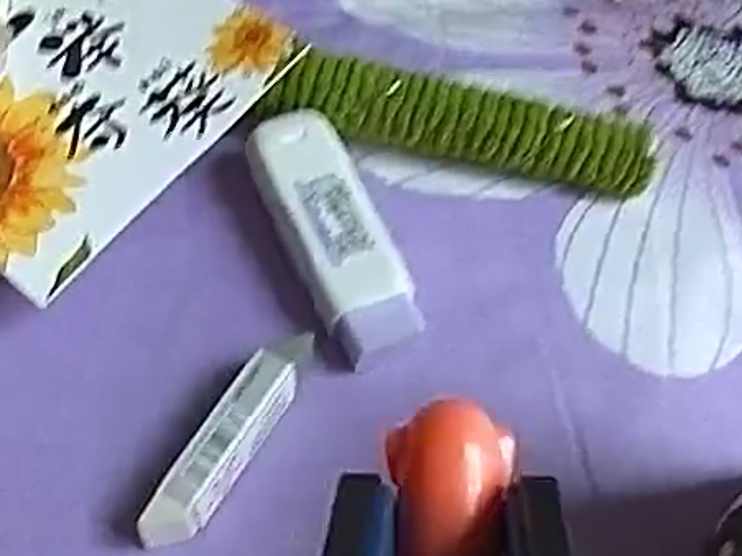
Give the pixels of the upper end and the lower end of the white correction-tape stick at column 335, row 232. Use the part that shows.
column 280, row 116 and column 390, row 349
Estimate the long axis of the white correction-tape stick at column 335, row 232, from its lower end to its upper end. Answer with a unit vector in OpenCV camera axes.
(-0.40, -0.82, 0.40)
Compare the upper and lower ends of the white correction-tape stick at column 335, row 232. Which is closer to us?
lower
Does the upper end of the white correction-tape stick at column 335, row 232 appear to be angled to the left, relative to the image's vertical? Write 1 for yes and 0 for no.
1
